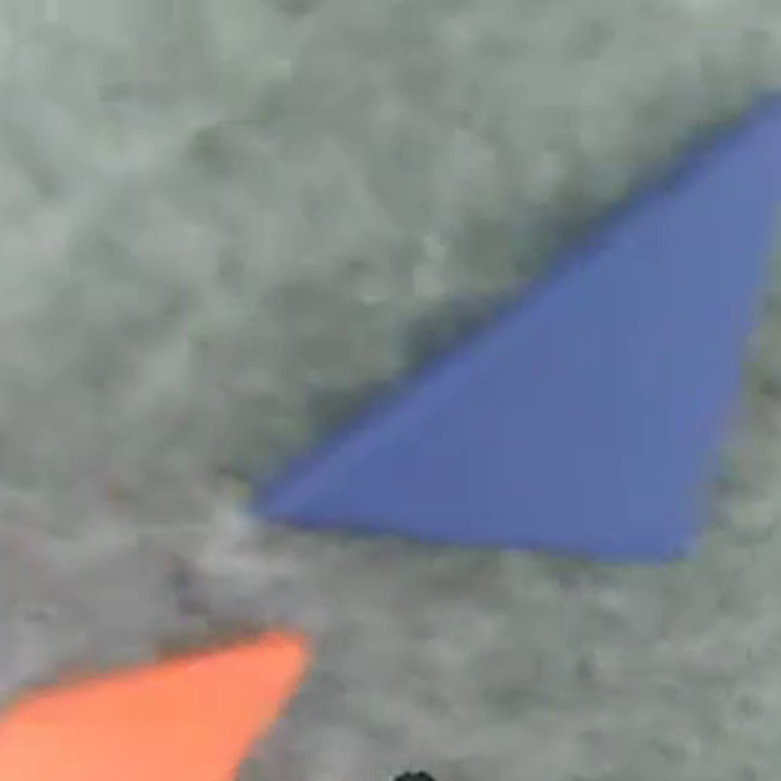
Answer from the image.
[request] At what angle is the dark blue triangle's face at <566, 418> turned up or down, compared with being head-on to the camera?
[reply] down by 6 degrees
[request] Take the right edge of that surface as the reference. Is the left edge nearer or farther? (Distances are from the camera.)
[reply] nearer
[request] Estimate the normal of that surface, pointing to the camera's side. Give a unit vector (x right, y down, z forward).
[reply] x=0.27, y=0.06, z=-0.96
